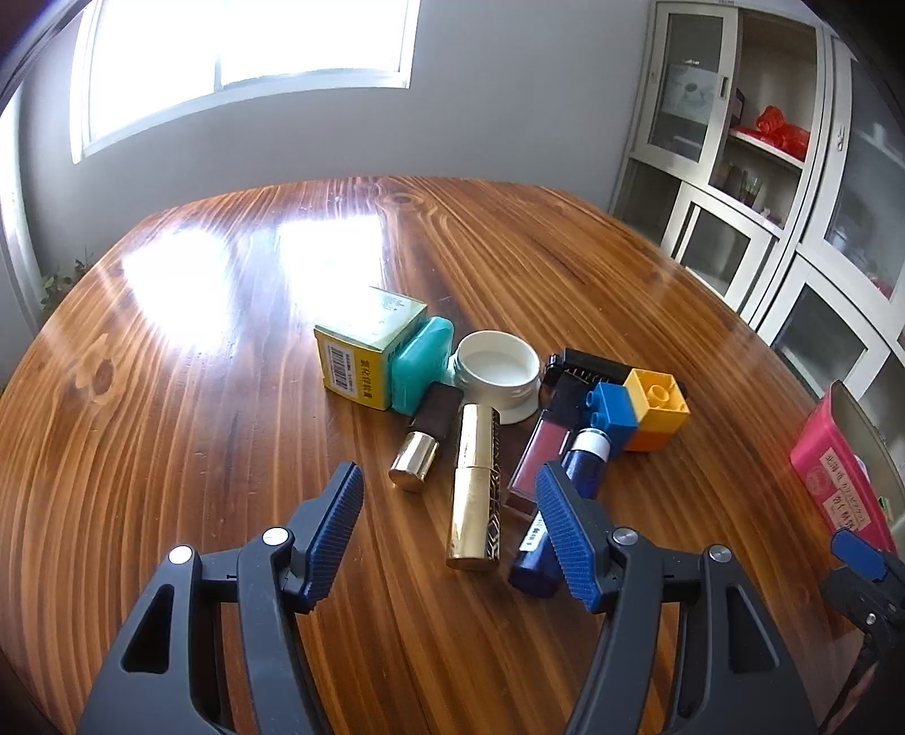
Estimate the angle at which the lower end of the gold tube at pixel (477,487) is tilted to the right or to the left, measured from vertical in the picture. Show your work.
Ends: lower (472,570); upper (480,404)
Result: 3° left.

